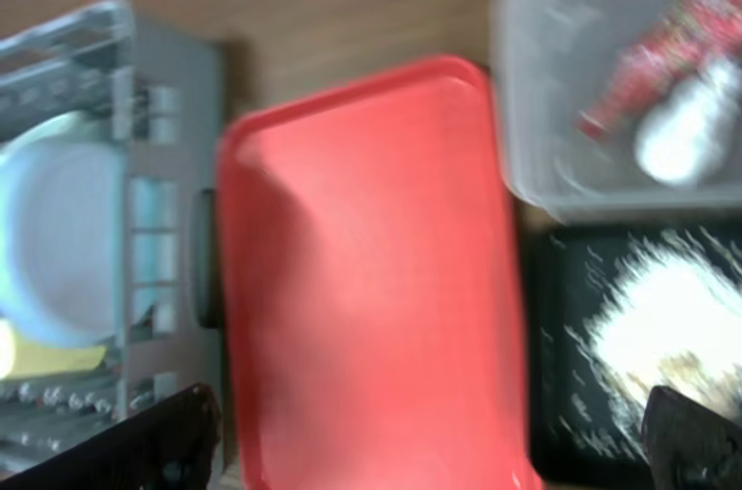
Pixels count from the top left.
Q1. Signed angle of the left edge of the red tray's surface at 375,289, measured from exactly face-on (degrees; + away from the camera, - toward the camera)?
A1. 29

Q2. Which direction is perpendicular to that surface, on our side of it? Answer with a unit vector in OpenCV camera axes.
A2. [-0.49, -0.03, -0.87]

